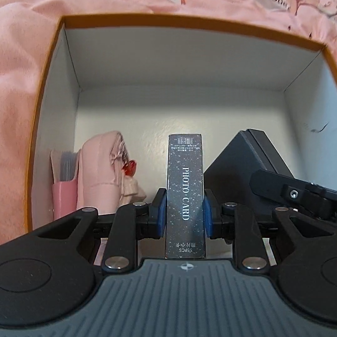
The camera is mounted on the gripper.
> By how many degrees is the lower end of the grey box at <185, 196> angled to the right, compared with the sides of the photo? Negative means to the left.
1
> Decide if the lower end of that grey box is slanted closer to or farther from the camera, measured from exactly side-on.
closer
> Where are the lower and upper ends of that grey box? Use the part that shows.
<186, 258> and <184, 134>
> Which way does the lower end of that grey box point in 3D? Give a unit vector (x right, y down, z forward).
x=-0.02, y=0.92, z=-0.40
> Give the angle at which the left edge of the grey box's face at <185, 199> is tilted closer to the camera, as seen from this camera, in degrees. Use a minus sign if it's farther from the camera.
0
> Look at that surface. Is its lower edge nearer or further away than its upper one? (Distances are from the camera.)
nearer
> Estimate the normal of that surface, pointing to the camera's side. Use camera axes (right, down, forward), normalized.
x=-0.06, y=-0.39, z=-0.92
